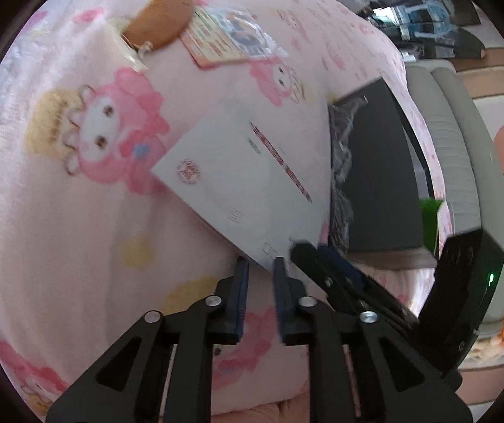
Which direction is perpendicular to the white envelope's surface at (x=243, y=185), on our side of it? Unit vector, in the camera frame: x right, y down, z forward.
(0.62, -0.11, -0.78)
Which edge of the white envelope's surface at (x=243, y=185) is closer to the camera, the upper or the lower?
lower
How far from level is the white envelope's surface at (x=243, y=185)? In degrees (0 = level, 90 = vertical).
2°
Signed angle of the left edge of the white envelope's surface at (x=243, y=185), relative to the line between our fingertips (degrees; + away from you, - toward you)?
-39
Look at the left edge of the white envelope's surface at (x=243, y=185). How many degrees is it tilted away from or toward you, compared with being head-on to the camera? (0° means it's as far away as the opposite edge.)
37° toward
